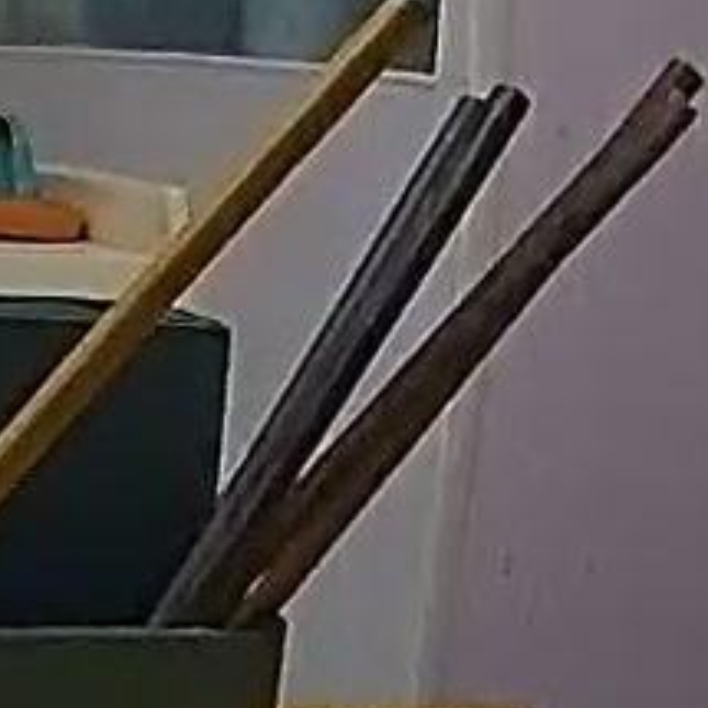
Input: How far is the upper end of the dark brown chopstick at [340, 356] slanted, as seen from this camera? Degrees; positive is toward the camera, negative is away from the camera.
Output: -23
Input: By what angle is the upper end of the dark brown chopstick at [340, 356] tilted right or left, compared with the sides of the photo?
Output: 32° right.
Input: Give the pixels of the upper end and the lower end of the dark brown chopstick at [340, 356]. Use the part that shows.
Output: [508, 82] and [168, 633]
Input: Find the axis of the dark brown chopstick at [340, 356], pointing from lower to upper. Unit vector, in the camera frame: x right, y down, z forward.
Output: x=0.49, y=-0.78, z=0.38
